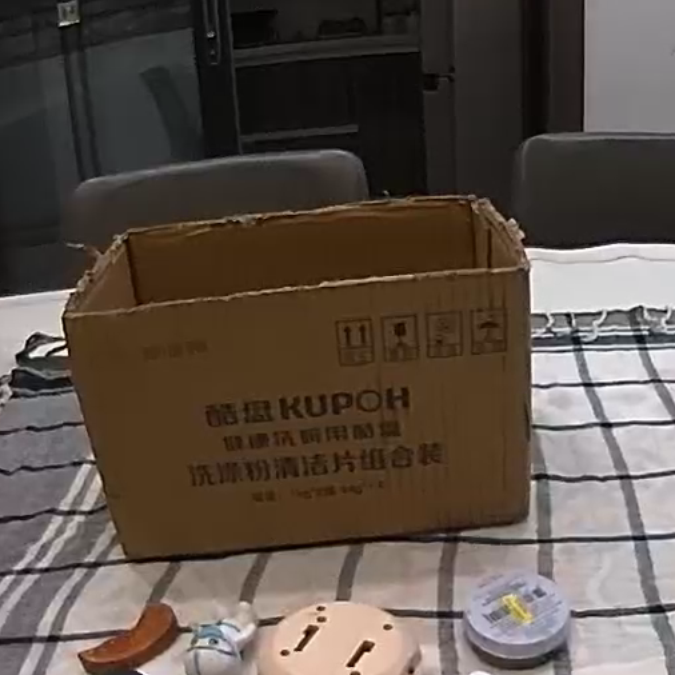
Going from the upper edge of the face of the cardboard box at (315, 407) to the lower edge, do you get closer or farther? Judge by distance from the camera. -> Farther
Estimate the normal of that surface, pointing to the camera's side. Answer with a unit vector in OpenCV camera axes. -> (0.02, 0.41, -0.91)
